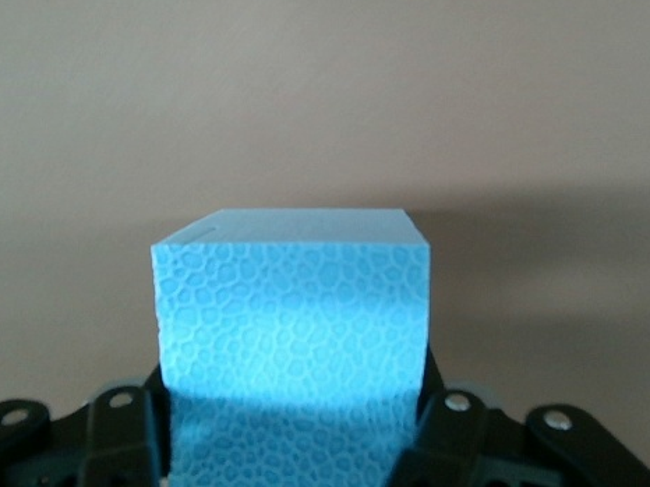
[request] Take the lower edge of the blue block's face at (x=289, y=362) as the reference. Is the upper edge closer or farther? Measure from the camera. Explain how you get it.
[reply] Normal (right, down, forward): x=-0.03, y=0.24, z=-0.97
Result: closer
